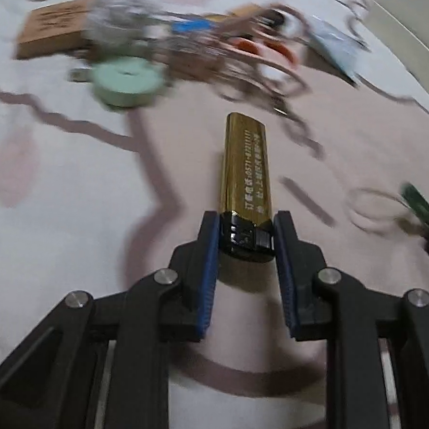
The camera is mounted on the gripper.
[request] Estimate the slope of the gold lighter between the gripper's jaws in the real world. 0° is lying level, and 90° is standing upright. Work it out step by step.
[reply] Ends: lower column 245, row 262; upper column 247, row 112
Axis, upper to lower (right, down, forward): x=-0.07, y=0.87, z=-0.49
Up: x=0.21, y=-0.49, z=-0.85
Result: 1 deg
